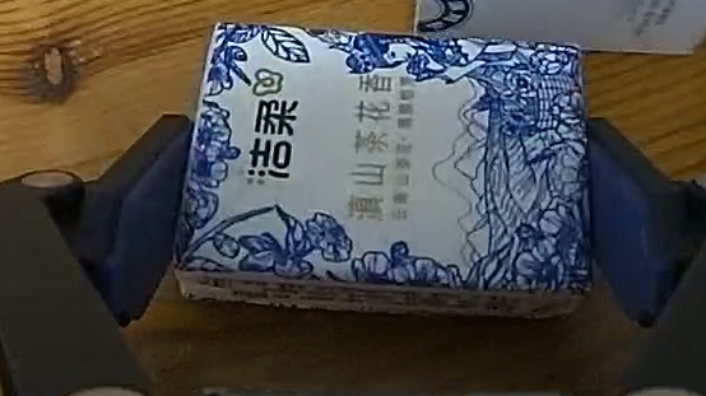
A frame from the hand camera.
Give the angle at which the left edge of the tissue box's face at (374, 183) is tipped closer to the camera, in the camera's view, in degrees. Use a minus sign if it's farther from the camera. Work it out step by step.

Normal (right, down, forward): (0.02, -0.35, -0.94)
Result: 2

